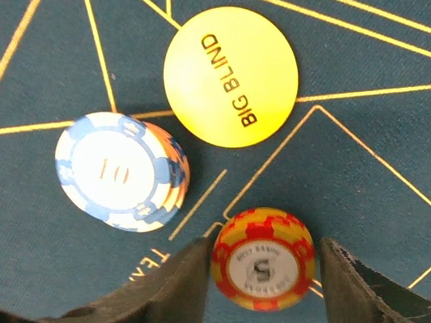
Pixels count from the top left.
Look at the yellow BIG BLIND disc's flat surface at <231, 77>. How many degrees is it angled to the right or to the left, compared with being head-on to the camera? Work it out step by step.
Normal (right, down, forward): [-0.15, 0.25, -0.96]
Result: 6° left
